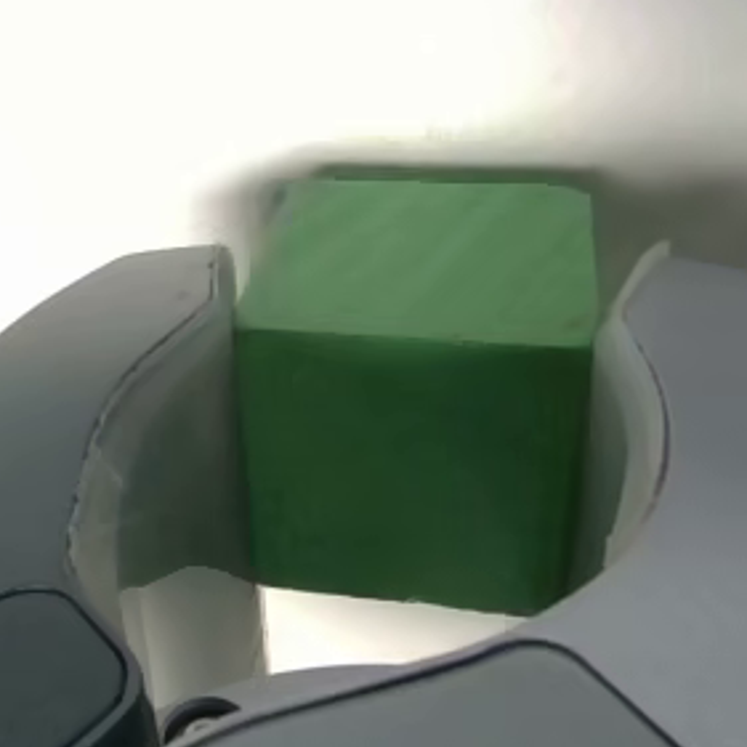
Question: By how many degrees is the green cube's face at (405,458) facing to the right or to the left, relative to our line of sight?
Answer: Left by 5 degrees.

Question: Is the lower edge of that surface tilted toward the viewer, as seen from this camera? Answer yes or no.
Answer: No.

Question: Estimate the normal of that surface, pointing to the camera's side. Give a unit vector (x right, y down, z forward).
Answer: (-0.09, 0.46, -0.88)

